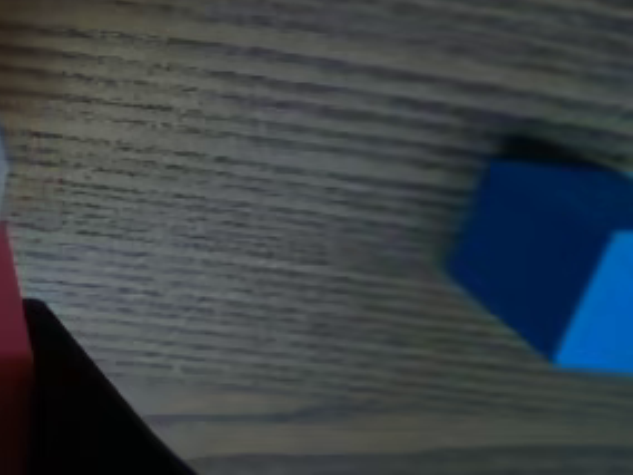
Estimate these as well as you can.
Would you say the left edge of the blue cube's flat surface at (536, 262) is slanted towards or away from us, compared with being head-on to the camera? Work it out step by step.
Normal (right, down, forward): (-0.86, -0.07, -0.51)
Result: Away from us
